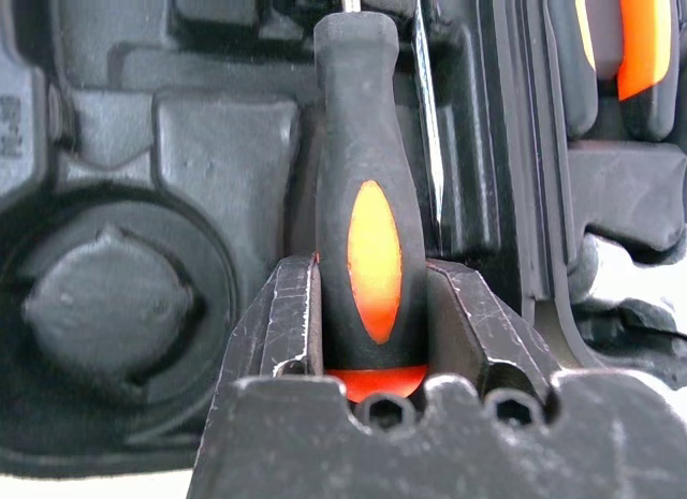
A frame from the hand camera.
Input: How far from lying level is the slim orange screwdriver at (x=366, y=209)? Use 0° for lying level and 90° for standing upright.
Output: 0°
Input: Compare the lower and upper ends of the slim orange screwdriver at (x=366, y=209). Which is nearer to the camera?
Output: the lower end
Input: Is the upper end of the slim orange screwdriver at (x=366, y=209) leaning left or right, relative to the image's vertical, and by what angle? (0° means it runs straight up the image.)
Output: left by 4°
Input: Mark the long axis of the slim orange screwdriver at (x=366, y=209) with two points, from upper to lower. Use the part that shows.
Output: (x=353, y=0) and (x=378, y=400)
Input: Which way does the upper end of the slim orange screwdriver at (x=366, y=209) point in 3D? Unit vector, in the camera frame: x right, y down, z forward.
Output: [-0.06, -0.99, 0.11]
